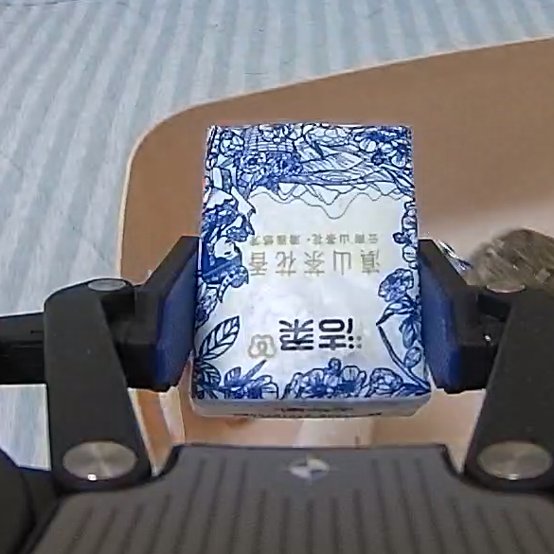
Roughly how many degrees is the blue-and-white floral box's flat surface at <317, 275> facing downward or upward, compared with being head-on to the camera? 16° upward
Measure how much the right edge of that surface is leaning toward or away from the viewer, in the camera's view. 0°
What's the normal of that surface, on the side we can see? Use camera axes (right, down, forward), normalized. x=-0.06, y=-0.27, z=-0.96
